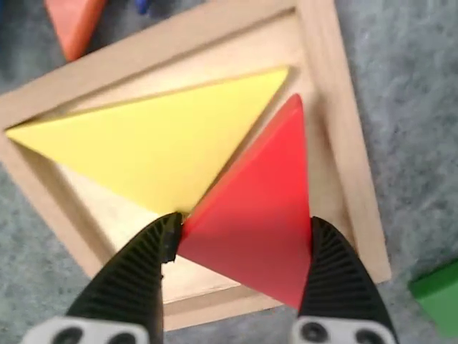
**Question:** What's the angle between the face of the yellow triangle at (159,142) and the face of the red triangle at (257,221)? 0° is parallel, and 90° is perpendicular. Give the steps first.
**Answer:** Normal (right, down, forward): [-0.03, 0.51, -0.86]
Other normal: [-0.04, 0.53, -0.85]
Result: 2°

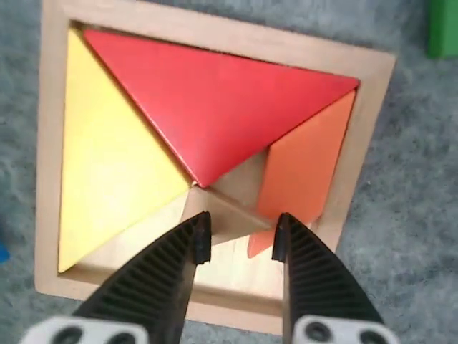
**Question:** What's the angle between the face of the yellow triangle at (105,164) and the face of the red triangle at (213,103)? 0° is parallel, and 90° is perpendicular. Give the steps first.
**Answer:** Normal (right, down, forward): [-0.08, 0.26, -0.96]
Other normal: [-0.05, 0.26, -0.97]
Result: 2°

